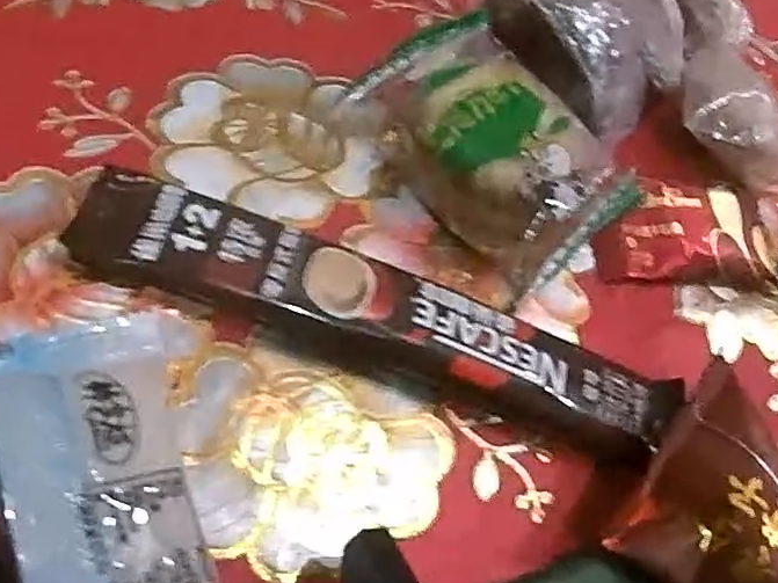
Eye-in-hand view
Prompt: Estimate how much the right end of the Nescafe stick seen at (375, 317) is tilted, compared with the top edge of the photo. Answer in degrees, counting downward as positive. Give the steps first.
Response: Ends: right (670, 443); left (69, 204)
Result: 22

